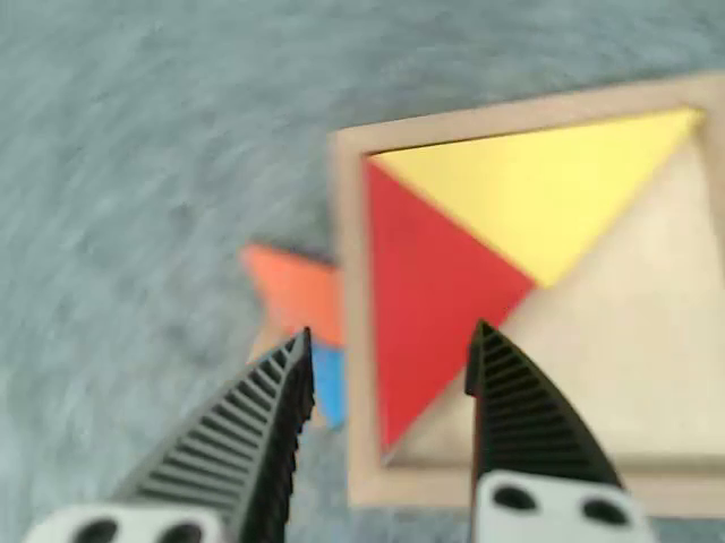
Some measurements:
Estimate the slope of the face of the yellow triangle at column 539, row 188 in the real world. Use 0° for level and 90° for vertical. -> 1°
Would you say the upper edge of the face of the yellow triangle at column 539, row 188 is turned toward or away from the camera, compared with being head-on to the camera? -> away from the camera
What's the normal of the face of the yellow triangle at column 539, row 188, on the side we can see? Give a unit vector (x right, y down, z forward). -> x=-0.21, y=-0.14, z=-0.97
